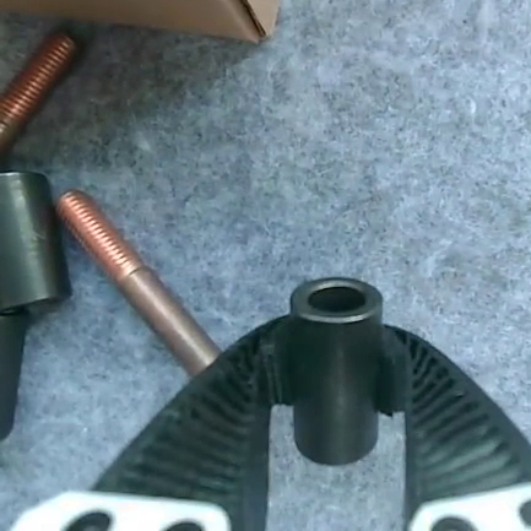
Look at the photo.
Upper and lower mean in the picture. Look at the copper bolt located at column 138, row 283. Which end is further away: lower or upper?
Upper
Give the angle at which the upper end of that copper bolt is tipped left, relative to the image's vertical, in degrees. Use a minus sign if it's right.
40
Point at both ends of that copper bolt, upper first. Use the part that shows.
column 64, row 194 and column 207, row 366
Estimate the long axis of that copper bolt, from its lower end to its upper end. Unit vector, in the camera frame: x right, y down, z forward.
[-0.64, -0.75, 0.18]
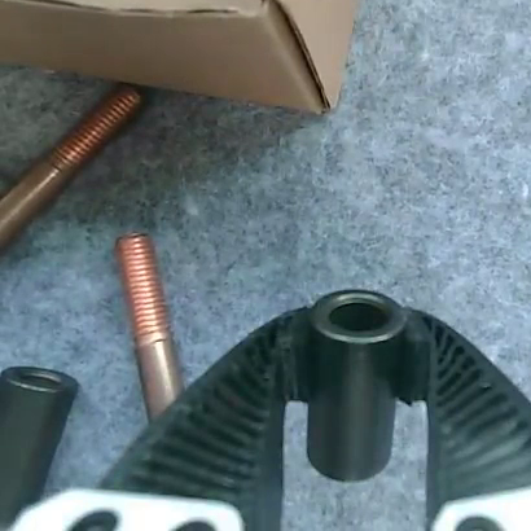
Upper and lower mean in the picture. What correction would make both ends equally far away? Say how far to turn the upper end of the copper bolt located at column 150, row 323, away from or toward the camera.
Turn it 10° toward the camera
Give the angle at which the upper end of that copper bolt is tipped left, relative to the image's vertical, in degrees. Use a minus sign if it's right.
11
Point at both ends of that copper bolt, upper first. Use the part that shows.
column 133, row 234 and column 167, row 414
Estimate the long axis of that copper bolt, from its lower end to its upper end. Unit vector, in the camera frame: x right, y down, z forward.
[-0.23, -0.95, 0.22]
